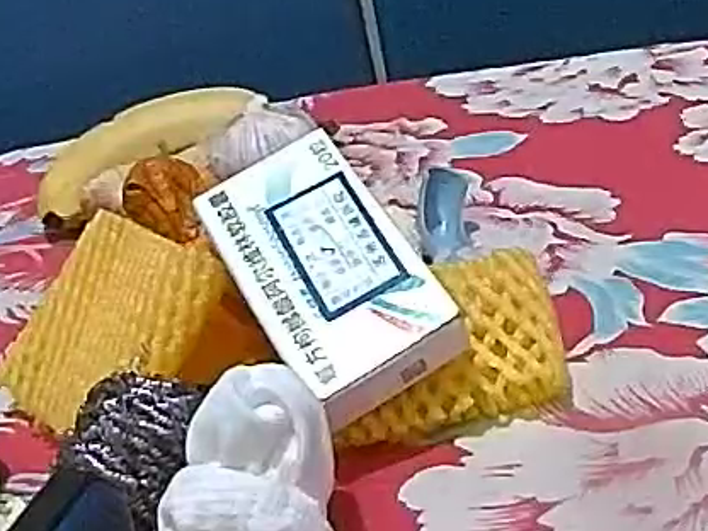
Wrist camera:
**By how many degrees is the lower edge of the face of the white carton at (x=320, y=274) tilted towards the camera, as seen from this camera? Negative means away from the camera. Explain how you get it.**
Normal (right, down, forward): (-0.23, -0.55, -0.81)
Result: 34

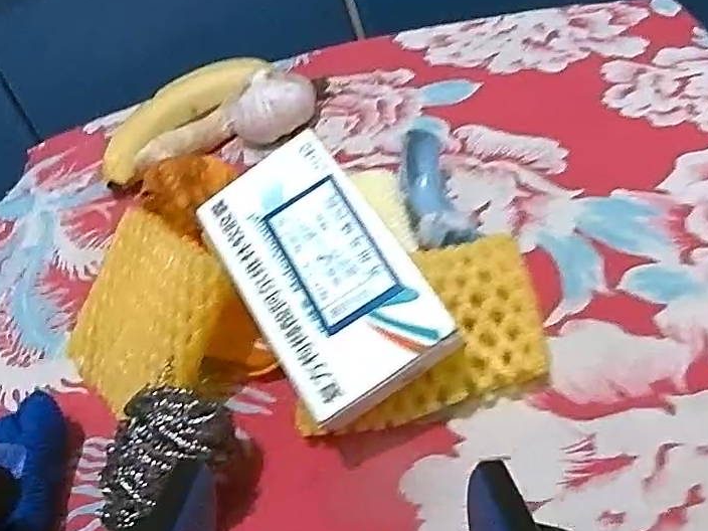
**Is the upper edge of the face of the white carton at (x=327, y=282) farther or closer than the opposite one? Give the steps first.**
Normal (right, down, forward): (-0.27, -0.32, -0.91)
Result: farther

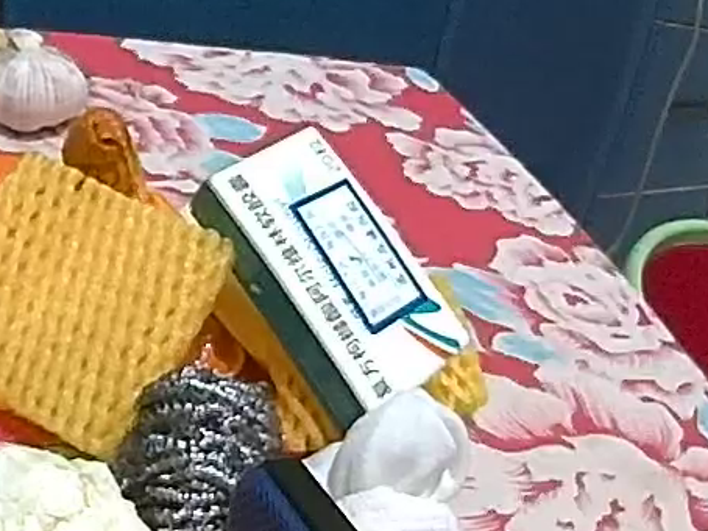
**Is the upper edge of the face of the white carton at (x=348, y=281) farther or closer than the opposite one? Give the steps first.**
Normal (right, down, forward): (0.46, -0.46, -0.76)
Result: farther

